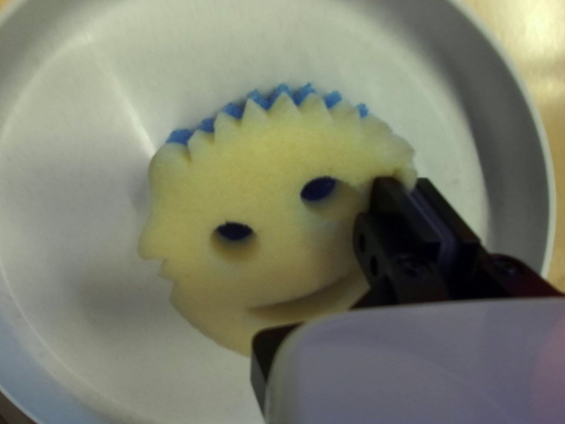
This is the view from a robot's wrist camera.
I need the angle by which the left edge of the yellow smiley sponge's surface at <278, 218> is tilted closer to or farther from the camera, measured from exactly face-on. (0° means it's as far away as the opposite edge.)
closer by 5°
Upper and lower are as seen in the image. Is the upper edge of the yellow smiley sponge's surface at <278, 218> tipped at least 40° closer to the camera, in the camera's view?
no
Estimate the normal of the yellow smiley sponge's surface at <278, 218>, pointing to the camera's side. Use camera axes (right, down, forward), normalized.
[0.08, 0.45, -0.89]
